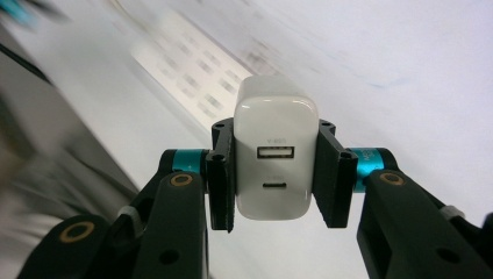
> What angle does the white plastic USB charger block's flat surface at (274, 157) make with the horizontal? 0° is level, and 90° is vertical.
26 degrees
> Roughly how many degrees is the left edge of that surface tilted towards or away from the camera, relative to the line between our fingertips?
1 degree away
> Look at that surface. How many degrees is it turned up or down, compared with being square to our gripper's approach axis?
0 degrees
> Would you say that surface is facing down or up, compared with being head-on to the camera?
down
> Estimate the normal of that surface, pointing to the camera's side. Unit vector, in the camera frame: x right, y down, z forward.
[-0.02, 0.31, -0.95]
